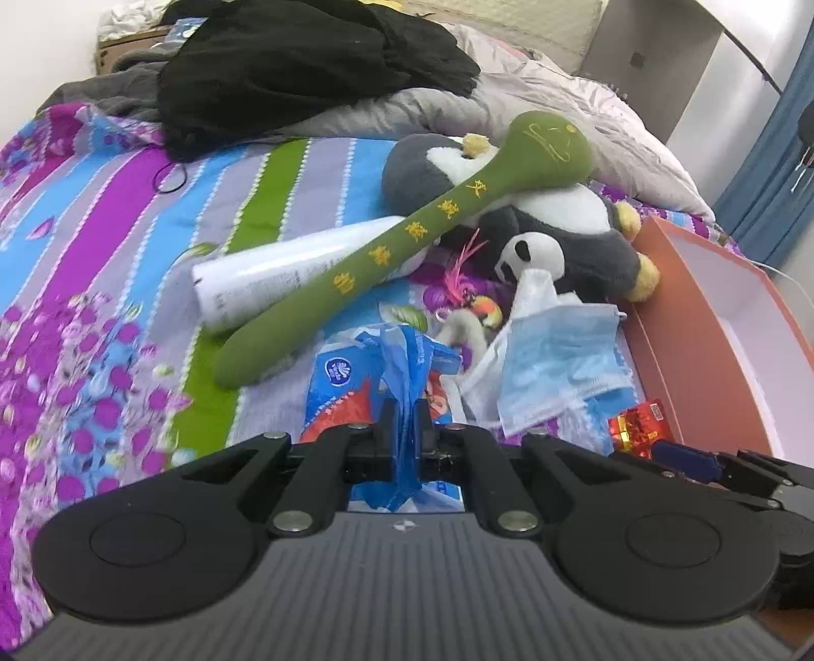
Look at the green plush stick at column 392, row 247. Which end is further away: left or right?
the right end
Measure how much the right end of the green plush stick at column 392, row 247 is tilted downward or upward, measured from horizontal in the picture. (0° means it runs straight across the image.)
35° upward
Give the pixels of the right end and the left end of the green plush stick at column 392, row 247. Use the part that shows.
column 578, row 127 and column 216, row 381
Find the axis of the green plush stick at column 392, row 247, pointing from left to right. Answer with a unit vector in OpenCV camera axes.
[0.75, -0.61, 0.25]
